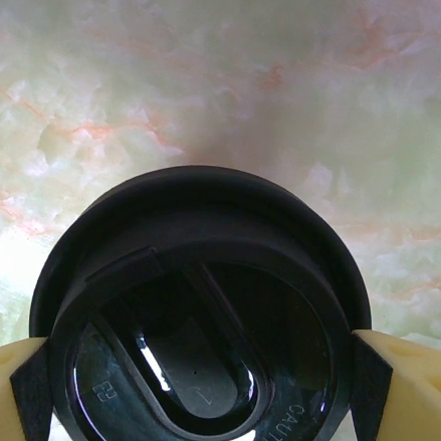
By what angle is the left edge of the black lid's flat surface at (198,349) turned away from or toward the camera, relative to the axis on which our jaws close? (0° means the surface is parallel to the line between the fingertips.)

away from the camera by 1 degree

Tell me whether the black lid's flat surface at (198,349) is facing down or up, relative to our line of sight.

down

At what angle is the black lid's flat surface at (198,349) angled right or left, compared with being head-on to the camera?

0 degrees

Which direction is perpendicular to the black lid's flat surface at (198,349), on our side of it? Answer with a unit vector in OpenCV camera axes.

(0.05, 0.31, -0.95)

